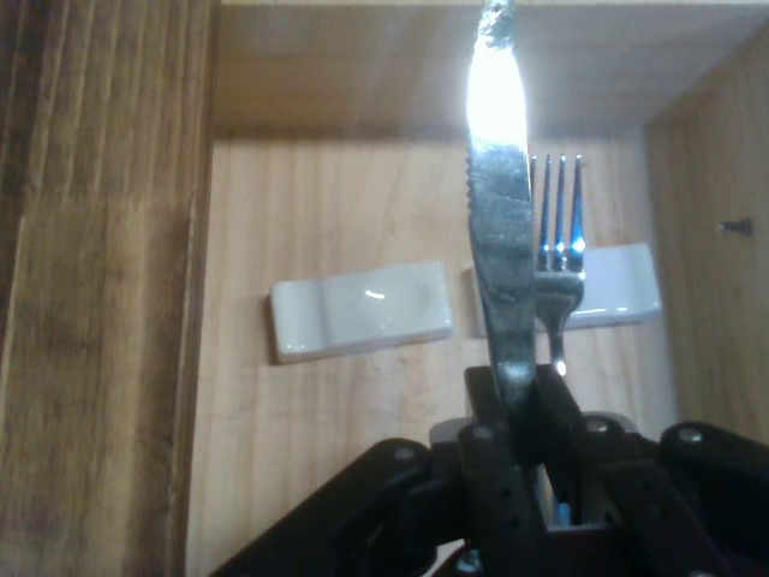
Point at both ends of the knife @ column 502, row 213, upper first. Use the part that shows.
column 489, row 0 and column 515, row 413

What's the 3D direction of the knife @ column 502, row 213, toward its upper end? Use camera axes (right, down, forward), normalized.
x=-0.08, y=-0.99, z=-0.10

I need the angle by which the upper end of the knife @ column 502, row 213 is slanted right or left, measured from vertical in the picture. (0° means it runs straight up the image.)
4 degrees left.

